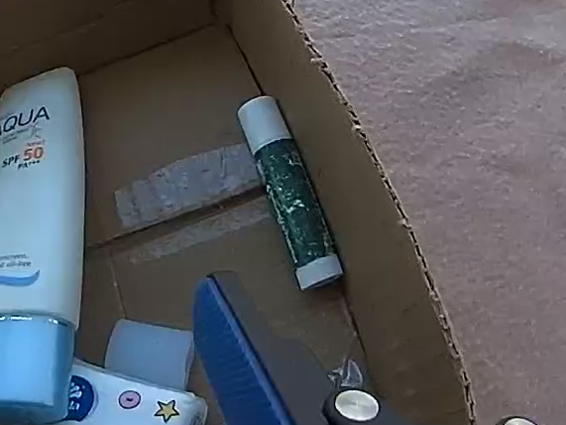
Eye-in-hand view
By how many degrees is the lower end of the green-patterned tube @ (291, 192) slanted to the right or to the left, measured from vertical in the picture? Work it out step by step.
Ends: lower (326, 286); upper (251, 99)
Result: 22 degrees right
